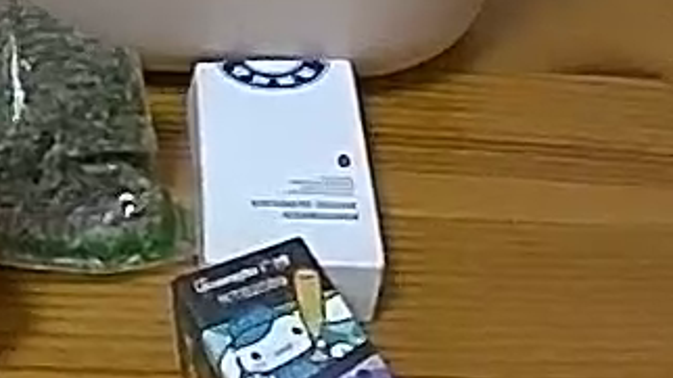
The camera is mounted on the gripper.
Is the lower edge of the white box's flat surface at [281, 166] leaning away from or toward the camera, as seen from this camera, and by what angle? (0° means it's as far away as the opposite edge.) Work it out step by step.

Normal (right, down, forward): [0.07, -0.77, -0.64]
Result: Toward by 51°.

